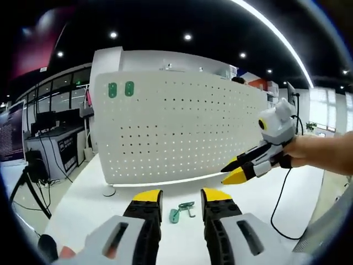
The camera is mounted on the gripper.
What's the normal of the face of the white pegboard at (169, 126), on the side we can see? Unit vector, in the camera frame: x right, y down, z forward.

[0.25, 0.20, -0.95]

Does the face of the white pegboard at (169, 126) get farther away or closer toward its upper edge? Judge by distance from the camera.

Closer.

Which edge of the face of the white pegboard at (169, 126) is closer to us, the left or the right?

Left.

